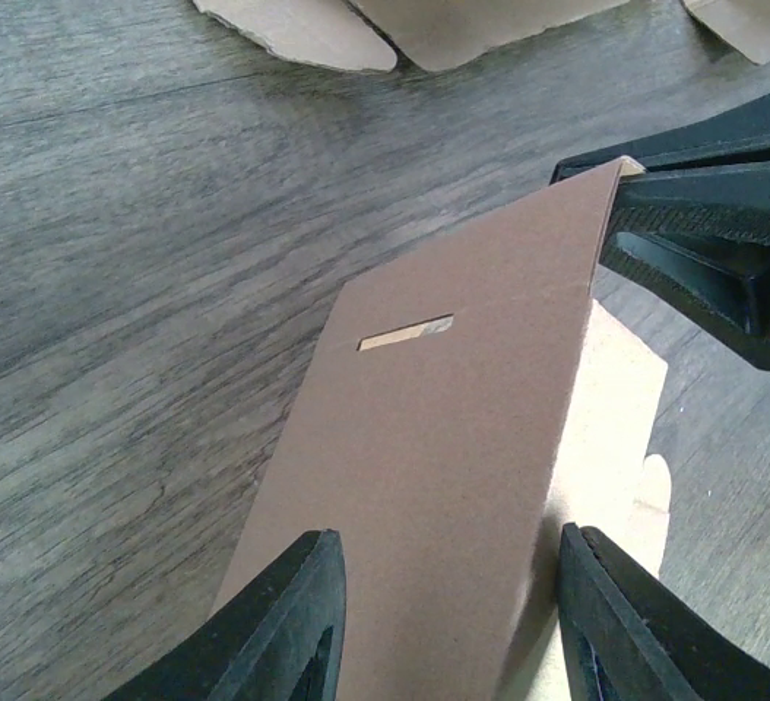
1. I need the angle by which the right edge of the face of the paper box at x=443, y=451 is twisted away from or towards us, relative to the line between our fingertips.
towards by 48°
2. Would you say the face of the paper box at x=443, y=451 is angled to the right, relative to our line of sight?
no
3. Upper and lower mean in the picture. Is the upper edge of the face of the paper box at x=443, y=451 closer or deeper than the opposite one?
deeper
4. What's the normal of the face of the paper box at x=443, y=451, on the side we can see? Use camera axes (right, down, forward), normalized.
x=-0.80, y=-0.43, z=-0.42
